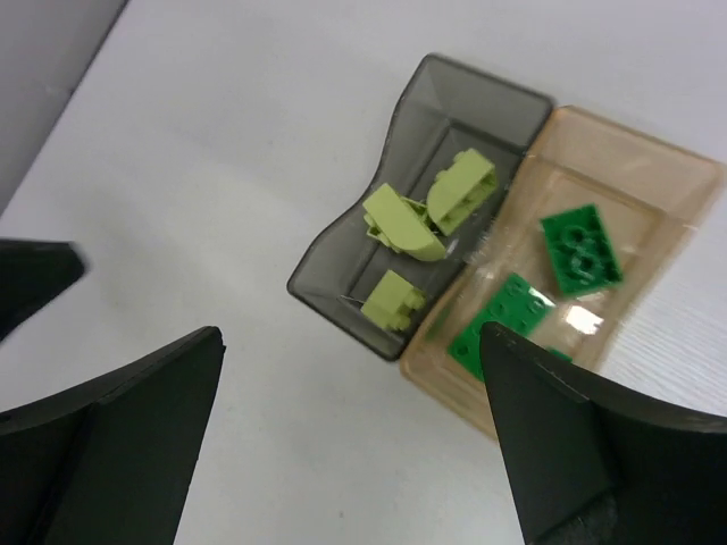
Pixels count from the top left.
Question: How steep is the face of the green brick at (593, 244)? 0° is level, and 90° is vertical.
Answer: 4°

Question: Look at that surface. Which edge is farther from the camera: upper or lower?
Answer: upper

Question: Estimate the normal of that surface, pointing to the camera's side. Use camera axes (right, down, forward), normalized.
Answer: [-0.40, -0.13, -0.91]

